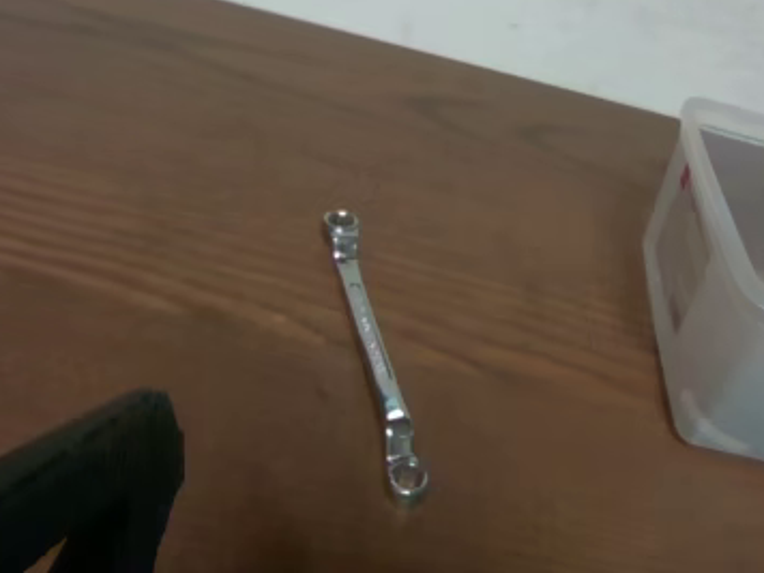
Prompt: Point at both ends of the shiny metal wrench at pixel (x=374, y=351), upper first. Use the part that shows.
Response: (x=333, y=211) and (x=418, y=500)

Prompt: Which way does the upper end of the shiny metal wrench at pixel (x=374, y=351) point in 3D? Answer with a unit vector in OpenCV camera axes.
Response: x=-0.23, y=-0.67, z=0.70

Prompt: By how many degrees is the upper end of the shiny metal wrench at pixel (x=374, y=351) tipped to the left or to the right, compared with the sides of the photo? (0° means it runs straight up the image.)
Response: 16° left.

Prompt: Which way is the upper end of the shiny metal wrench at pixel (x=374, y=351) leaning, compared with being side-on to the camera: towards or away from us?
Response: Away.

